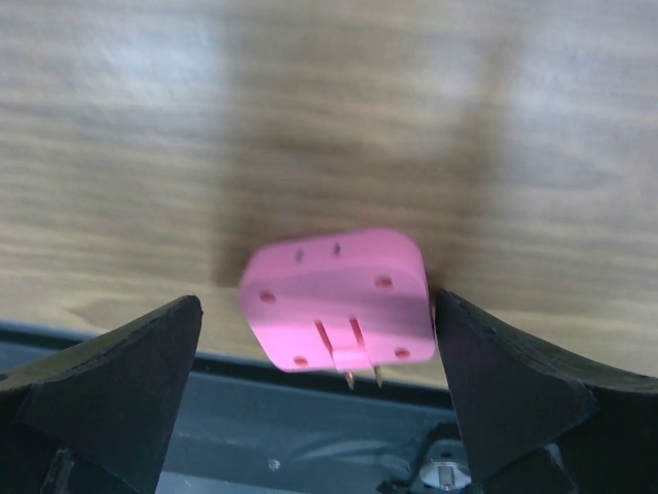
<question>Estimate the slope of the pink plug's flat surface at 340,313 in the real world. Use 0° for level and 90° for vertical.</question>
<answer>2 degrees.</answer>
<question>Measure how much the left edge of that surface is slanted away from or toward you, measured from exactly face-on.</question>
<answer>5 degrees away from me.</answer>
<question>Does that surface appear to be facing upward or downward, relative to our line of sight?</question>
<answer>Downward.</answer>
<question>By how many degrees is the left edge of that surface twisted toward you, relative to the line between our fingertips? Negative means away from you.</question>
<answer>-4</answer>
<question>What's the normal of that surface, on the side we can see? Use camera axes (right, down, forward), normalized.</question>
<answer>x=-0.08, y=0.62, z=-0.78</answer>
